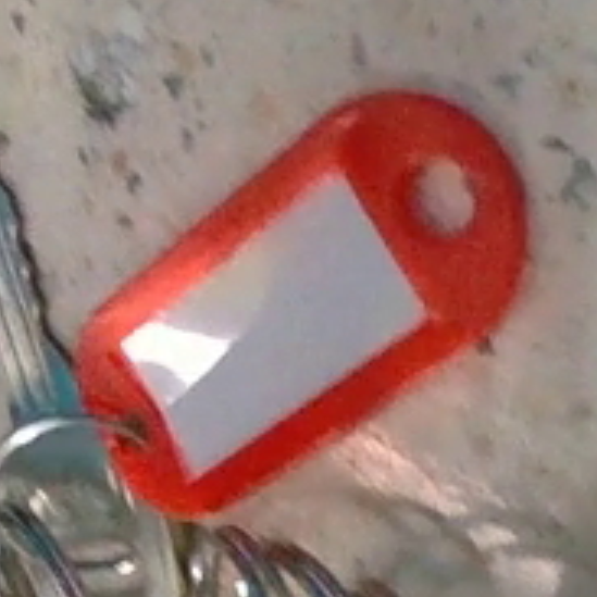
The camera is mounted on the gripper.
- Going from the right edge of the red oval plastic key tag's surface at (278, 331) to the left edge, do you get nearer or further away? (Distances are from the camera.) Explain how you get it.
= Normal (right, down, forward): [-0.58, 0.21, -0.79]
Result: Further away
